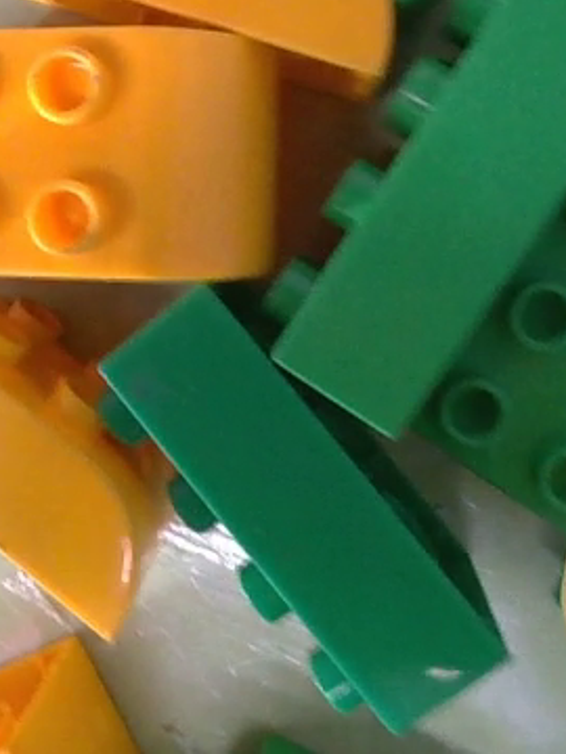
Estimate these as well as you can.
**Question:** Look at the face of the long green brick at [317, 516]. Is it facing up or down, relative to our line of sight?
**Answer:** Down.

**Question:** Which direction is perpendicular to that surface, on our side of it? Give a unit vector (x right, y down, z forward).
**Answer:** [-0.03, 0.22, -0.98]

